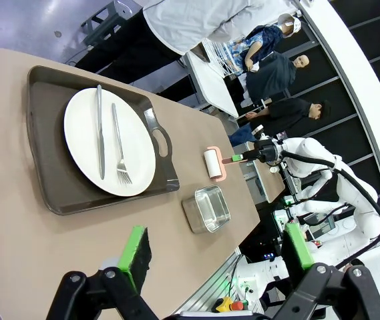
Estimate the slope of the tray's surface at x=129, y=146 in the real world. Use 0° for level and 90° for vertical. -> 4 deg
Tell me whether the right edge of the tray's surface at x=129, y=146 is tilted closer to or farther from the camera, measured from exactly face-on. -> Farther
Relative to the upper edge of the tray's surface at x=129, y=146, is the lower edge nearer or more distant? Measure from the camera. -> Nearer
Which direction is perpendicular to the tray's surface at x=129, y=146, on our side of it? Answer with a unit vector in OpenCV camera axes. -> (0.77, -0.37, -0.51)
